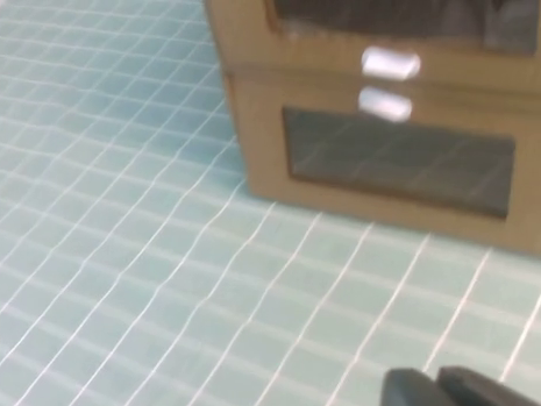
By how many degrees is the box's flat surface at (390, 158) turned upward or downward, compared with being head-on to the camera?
42 degrees downward.
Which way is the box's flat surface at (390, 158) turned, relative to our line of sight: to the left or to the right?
To the left.
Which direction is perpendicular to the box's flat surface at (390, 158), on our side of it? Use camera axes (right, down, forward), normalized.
[-0.46, 0.66, -0.59]
